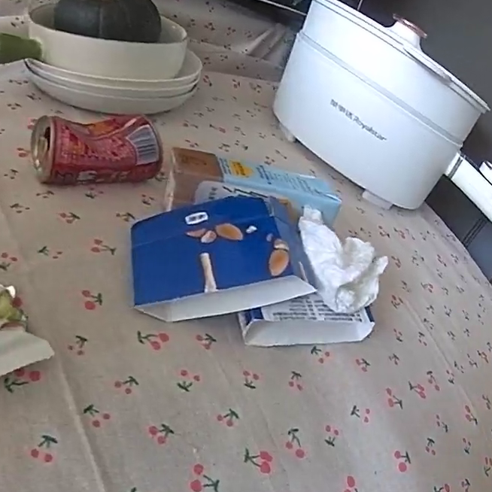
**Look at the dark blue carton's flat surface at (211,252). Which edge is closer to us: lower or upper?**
the lower edge

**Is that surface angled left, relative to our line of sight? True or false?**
true

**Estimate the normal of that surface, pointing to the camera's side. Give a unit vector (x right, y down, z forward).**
[-0.11, -0.67, -0.73]

